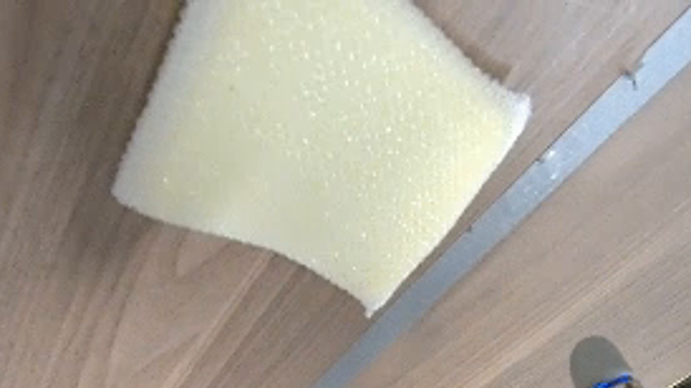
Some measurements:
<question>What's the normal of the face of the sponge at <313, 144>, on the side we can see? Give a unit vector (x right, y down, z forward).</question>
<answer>x=0.33, y=0.57, z=-0.75</answer>
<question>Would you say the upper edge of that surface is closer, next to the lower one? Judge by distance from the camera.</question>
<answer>yes</answer>
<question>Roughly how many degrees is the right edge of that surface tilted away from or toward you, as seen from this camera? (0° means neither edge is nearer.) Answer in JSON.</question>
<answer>{"direction": "away", "degrees": 21}</answer>
